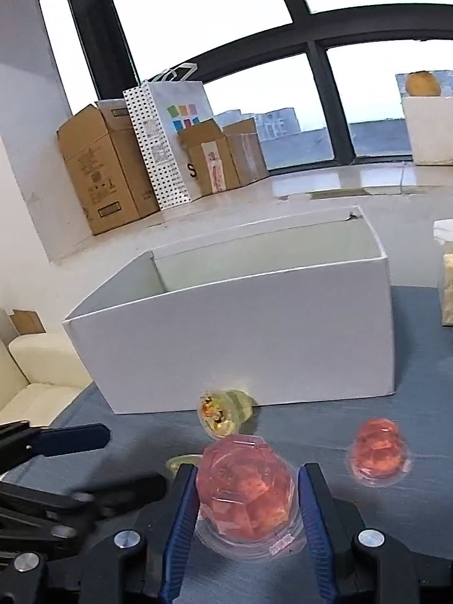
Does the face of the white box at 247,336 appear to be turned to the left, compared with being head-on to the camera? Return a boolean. True
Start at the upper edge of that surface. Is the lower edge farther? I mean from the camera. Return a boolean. True
